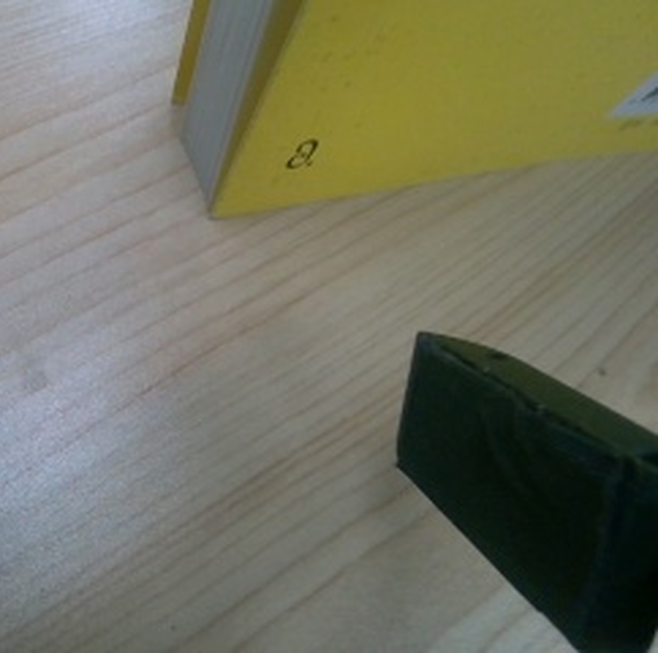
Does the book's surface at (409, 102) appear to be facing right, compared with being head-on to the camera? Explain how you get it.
Normal (right, down, forward): x=0.37, y=0.88, z=-0.31
Result: yes
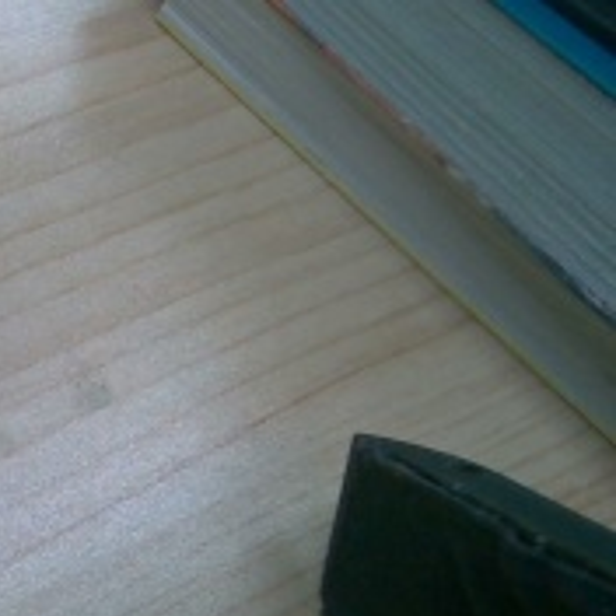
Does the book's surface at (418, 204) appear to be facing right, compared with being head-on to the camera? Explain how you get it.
Normal (right, down, forward): x=-0.70, y=0.43, z=-0.57
Result: no
